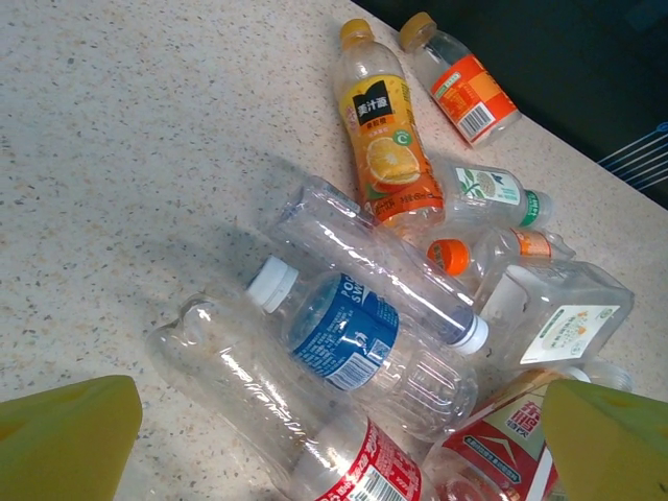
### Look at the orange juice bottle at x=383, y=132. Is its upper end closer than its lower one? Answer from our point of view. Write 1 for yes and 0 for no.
0

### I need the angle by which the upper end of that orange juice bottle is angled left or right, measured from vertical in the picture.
Left by 16 degrees

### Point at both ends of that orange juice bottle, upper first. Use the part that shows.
x=350, y=20 and x=412, y=233

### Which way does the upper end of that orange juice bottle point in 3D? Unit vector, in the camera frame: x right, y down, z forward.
[-0.20, -0.93, 0.30]

